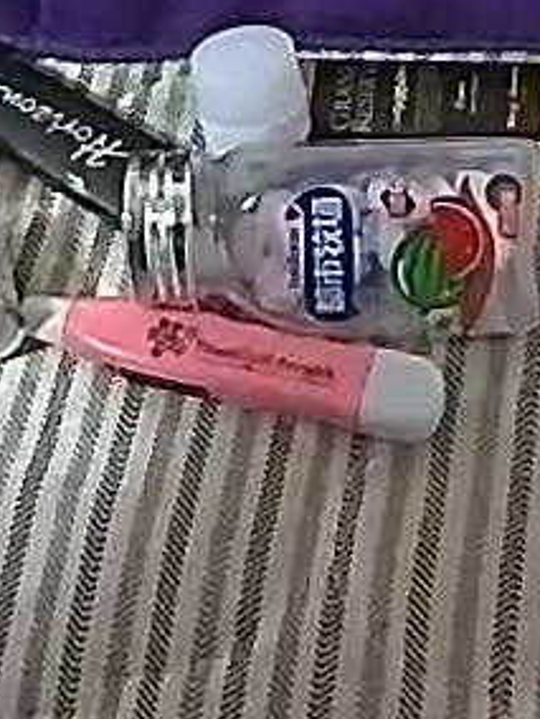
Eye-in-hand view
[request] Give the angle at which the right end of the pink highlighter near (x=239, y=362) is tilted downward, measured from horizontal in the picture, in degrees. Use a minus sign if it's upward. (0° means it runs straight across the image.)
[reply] 13
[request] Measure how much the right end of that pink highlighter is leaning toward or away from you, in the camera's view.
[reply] 16° toward.
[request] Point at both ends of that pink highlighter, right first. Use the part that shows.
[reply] (x=446, y=405) and (x=34, y=313)
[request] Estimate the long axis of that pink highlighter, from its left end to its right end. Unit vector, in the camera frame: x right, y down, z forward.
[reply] [0.95, 0.20, -0.25]
